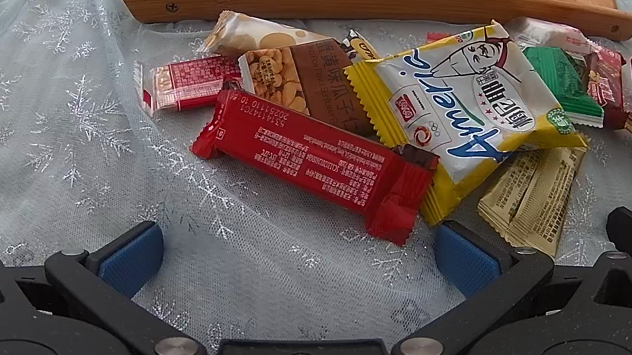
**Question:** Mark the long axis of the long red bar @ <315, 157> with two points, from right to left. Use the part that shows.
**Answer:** <423, 203> and <207, 109>

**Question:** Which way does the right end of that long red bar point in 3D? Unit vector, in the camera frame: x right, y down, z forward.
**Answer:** (0.89, 0.40, -0.20)

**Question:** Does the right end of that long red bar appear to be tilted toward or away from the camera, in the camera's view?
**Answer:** toward

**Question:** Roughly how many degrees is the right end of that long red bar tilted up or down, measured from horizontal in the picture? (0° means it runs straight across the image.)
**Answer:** down by 24 degrees

